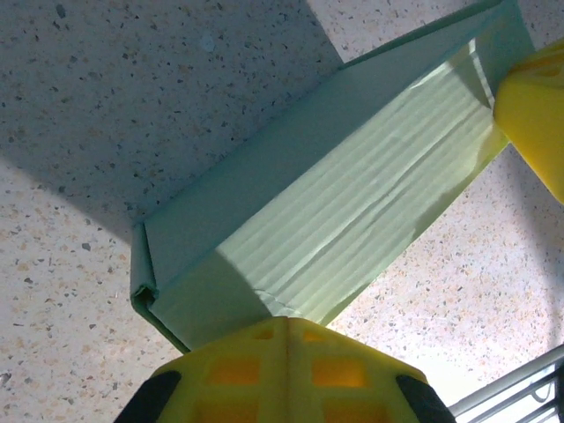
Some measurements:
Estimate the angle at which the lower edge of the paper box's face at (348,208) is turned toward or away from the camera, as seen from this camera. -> away by 5 degrees
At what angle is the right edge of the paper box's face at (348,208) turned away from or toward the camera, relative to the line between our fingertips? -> away by 23 degrees
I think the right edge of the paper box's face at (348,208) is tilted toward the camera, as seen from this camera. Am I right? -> no
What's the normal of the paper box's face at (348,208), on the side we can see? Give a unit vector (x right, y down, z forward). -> [0.37, 0.08, -0.93]
